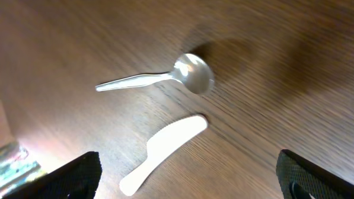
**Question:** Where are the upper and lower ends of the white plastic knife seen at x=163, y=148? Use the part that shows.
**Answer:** x=199, y=111 and x=122, y=191

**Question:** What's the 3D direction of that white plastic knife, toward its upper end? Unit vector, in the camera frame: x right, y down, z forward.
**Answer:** [0.47, -0.60, -0.65]

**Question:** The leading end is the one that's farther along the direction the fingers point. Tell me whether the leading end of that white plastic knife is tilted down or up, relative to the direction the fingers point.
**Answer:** Down

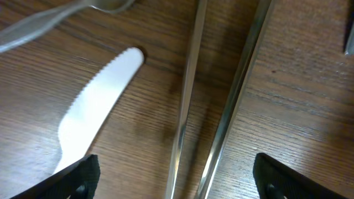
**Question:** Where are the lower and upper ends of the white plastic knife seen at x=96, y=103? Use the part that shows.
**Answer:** x=53, y=173 and x=132, y=45

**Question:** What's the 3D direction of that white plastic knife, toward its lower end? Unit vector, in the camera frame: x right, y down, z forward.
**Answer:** [-0.58, 0.79, 0.19]

